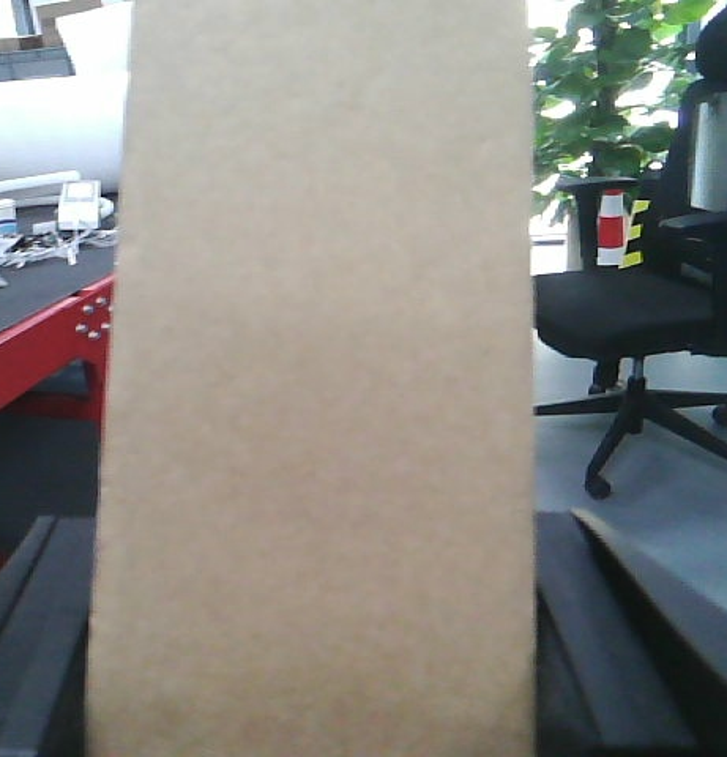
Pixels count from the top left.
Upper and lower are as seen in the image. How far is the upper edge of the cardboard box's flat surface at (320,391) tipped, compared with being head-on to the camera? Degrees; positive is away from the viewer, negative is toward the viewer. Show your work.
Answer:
Normal (right, down, forward): [0.07, -0.04, -1.00]
Result: 1
